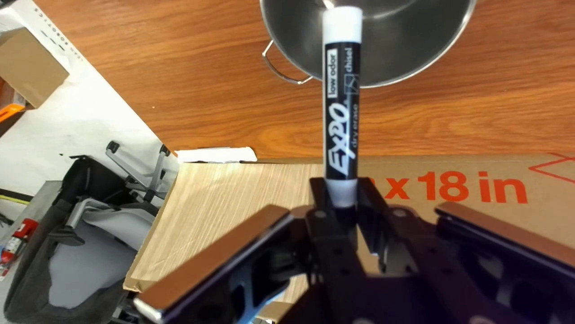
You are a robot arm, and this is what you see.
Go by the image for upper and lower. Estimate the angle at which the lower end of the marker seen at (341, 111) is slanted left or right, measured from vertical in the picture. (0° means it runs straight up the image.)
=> Left by 1°
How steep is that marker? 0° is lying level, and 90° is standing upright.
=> 39°
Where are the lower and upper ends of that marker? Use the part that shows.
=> (339, 207) and (342, 6)
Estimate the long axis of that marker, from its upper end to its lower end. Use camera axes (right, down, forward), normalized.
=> (0.02, 0.98, 0.22)
